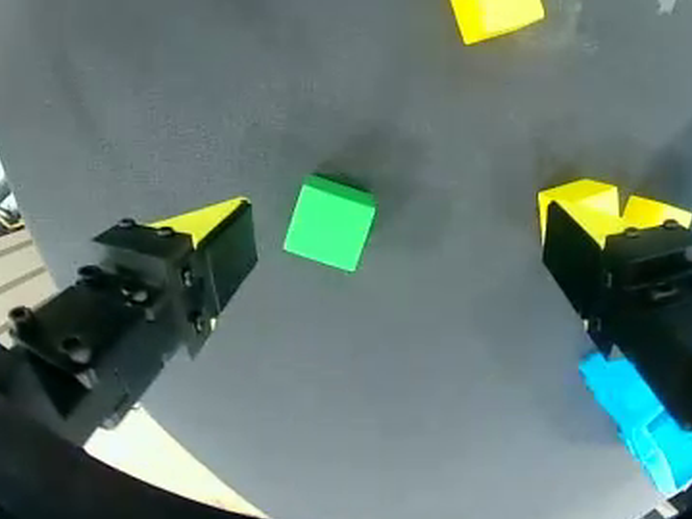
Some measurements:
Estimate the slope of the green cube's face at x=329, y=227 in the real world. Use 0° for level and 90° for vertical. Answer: 4°
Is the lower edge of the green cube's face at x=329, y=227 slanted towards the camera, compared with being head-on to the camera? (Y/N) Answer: N
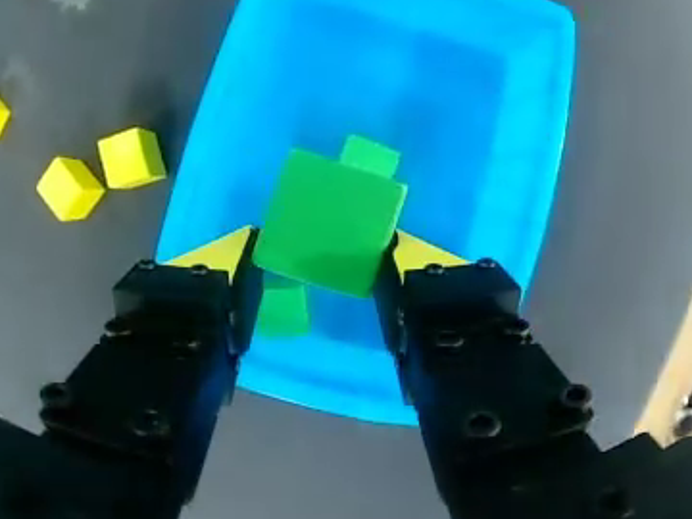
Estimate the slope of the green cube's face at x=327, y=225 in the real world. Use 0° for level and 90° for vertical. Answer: 4°
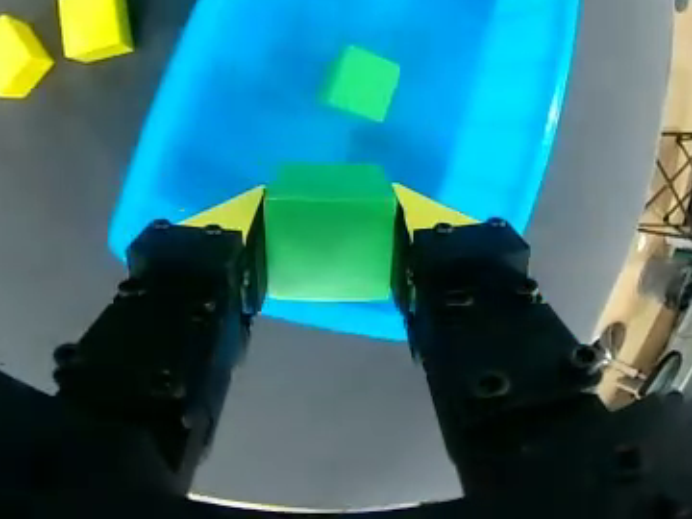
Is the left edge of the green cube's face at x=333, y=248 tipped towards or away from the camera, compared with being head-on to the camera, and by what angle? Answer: 0°
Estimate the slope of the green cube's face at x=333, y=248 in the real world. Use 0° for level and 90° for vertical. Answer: 15°
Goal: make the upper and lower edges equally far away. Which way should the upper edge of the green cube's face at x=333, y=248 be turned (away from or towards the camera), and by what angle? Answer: turn it 24° away from the camera
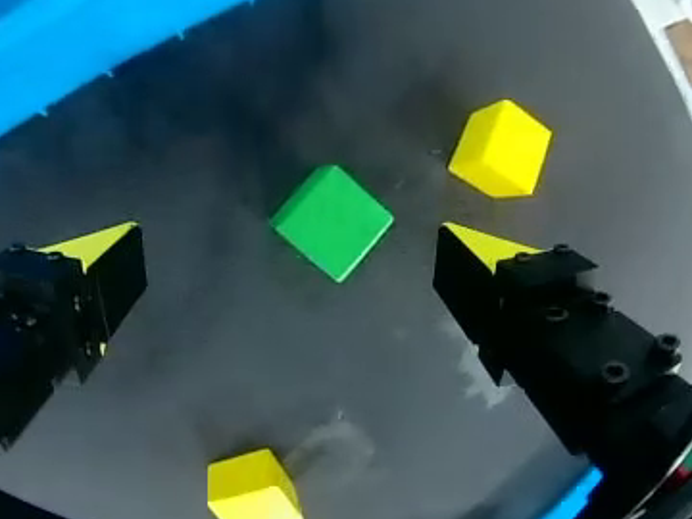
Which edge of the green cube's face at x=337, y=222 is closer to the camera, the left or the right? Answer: left
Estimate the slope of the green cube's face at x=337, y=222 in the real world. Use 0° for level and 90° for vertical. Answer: 2°
